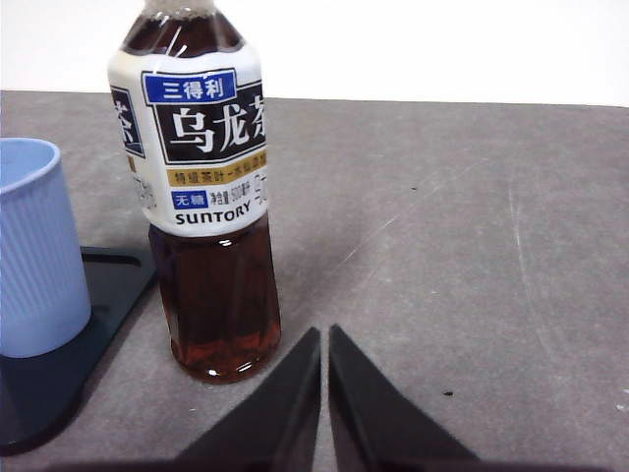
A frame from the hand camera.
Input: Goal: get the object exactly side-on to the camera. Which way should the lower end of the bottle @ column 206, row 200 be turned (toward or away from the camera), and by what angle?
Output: Turn it toward the camera by 33°.
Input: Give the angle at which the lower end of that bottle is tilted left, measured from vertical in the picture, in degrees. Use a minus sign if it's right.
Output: -7
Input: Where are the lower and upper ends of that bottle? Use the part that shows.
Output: column 229, row 382 and column 179, row 0
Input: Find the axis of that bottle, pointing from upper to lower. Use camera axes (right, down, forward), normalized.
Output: (-0.02, 0.84, 0.54)
